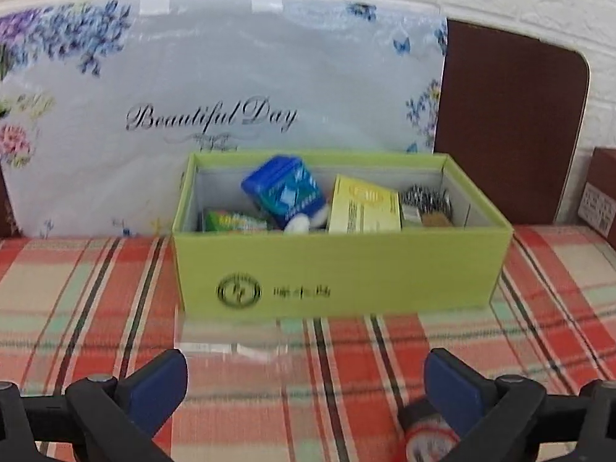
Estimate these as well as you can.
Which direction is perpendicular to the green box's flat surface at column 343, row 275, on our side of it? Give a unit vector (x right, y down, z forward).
x=0.12, y=0.56, z=-0.82
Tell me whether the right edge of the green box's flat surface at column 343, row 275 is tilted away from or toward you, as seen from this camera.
away
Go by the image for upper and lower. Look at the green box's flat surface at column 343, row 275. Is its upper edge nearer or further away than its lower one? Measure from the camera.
nearer
